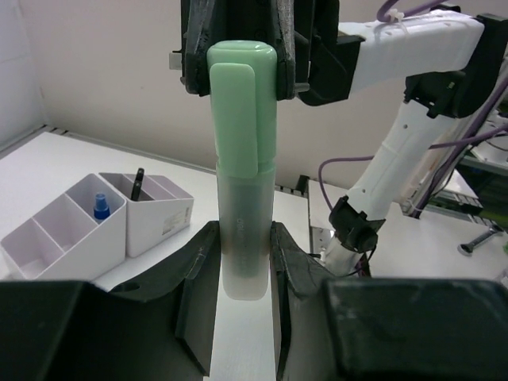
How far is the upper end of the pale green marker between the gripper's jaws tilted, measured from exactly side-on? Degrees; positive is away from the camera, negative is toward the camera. -39
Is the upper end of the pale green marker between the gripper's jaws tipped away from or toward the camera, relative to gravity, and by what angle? toward the camera by 1 degree
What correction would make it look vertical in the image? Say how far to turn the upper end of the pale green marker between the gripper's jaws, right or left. 0 degrees
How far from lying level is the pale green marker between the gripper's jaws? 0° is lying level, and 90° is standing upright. 78 degrees
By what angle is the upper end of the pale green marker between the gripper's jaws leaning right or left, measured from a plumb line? left by 12 degrees
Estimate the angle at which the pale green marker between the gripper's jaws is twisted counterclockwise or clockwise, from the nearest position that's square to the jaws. clockwise by 2 degrees
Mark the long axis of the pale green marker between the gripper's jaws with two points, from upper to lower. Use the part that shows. (244,41) and (245,299)
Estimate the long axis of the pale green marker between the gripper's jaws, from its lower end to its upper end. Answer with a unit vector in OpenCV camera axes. x=0.01, y=-0.81, z=-0.59
